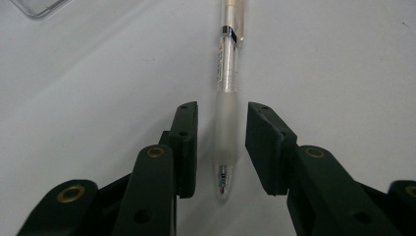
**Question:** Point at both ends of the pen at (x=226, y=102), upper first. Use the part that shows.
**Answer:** (x=232, y=0) and (x=221, y=198)

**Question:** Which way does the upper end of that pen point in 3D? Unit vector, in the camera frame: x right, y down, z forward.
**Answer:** x=0.07, y=-0.97, z=0.24

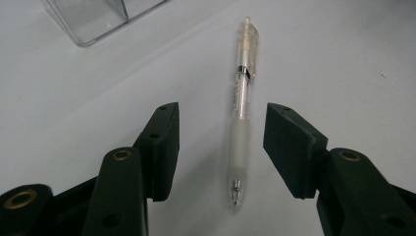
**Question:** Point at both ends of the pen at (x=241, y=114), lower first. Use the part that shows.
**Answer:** (x=232, y=208) and (x=250, y=17)

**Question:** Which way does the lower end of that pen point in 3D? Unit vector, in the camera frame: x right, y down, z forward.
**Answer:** x=-0.14, y=0.92, z=-0.36

